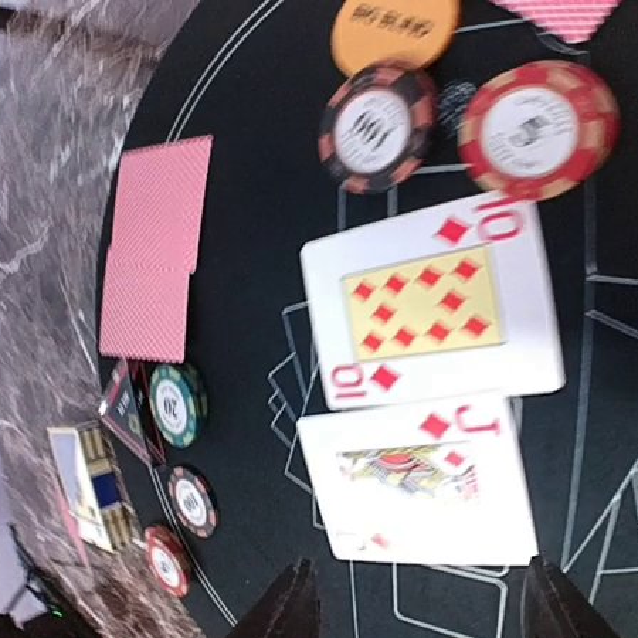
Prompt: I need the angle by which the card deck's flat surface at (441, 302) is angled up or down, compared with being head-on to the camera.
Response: Down by 4 deg

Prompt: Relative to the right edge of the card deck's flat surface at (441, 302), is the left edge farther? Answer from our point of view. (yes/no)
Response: Yes

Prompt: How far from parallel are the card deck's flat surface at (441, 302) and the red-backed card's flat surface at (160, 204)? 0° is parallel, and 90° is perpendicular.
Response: 3 deg

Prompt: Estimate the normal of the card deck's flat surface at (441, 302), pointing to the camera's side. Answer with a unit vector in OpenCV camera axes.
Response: (-0.62, 0.09, -0.78)

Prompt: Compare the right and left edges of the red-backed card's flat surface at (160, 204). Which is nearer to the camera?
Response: Right

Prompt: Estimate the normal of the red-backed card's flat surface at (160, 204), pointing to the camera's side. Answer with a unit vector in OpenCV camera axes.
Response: (-0.61, 0.05, -0.79)

